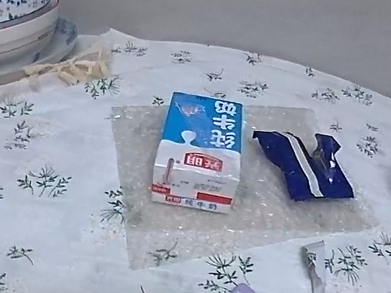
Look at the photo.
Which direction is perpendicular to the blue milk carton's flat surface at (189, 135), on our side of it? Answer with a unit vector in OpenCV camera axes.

[0.13, -0.76, -0.64]

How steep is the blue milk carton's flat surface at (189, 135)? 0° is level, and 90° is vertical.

2°

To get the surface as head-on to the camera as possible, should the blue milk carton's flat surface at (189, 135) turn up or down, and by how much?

turn it 51° down

